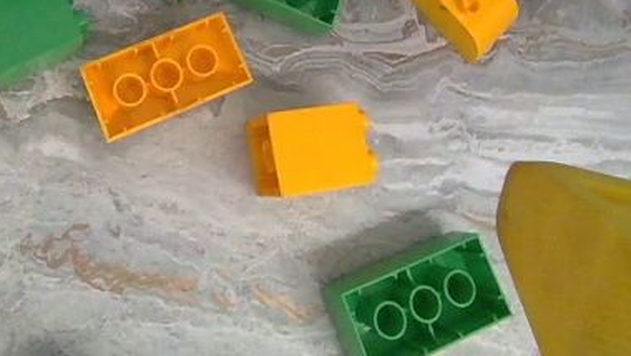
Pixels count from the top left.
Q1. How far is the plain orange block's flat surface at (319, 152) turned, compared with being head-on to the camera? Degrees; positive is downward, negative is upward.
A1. -4

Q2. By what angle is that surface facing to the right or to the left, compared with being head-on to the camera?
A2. right by 20 deg

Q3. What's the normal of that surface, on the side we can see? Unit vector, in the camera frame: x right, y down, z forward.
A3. x=0.34, y=-0.02, z=-0.94

